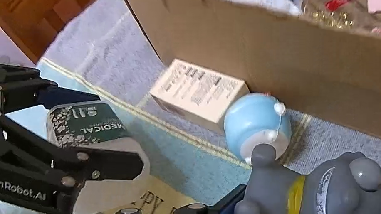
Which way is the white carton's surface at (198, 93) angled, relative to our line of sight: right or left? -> Left.
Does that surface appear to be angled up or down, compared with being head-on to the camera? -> Up.
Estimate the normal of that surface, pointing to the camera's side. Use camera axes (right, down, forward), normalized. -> x=-0.39, y=-0.55, z=-0.74
